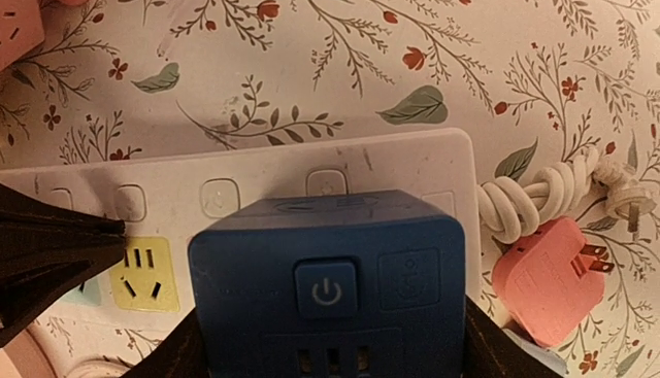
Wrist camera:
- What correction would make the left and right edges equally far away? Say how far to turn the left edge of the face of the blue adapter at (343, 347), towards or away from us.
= 0 degrees
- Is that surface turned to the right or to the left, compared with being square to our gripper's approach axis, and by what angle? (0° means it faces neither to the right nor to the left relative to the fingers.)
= Left by 2 degrees
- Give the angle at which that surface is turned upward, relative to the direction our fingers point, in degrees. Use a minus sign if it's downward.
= 32
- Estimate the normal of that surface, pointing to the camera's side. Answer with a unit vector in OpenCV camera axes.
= (-0.04, 0.05, -1.00)
